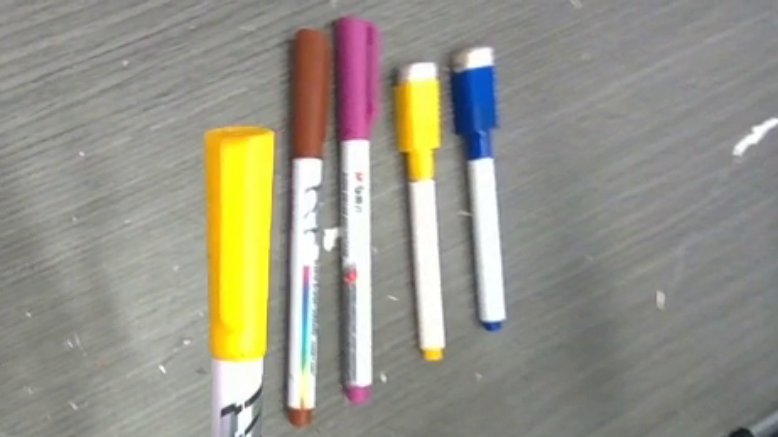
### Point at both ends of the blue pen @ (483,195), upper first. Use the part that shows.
(469,49) and (495,329)

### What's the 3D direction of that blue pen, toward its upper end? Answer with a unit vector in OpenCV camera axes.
(-0.16, -0.98, -0.12)

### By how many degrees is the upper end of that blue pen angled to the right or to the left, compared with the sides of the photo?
Left by 5°.

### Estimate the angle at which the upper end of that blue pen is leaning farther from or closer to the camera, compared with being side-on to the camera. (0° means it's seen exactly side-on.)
Closer by 7°.

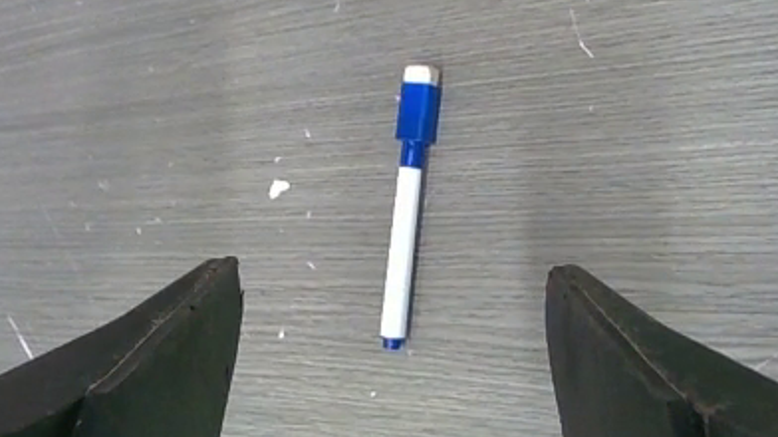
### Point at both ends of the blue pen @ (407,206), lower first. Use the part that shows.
(390,349) and (424,65)

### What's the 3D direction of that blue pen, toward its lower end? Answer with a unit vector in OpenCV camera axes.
(-0.12, 0.99, 0.06)

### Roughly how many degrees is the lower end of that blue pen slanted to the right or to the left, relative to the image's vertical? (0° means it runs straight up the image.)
Left by 7°.

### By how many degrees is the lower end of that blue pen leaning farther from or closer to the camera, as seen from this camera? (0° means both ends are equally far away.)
Farther by 3°.

